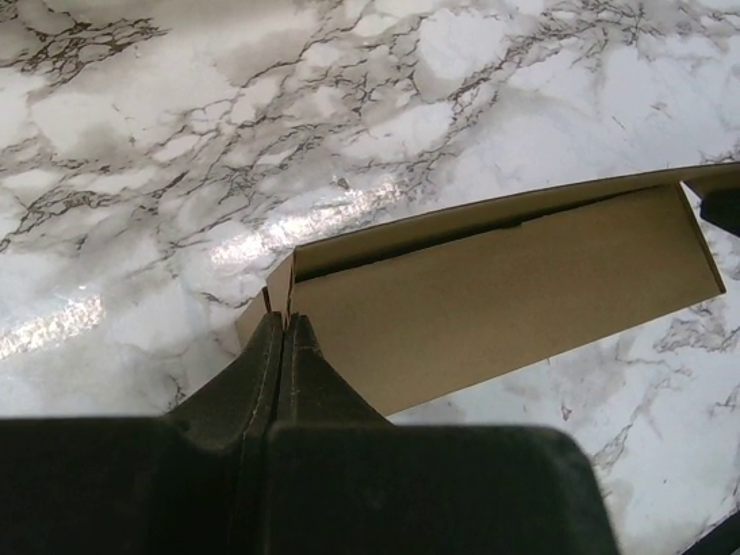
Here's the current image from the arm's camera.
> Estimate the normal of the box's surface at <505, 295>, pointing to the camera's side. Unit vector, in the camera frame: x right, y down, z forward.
[0.31, -0.13, -0.94]
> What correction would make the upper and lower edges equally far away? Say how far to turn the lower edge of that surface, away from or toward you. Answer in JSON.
{"turn": "away", "degrees": 7}
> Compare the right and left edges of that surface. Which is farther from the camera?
right
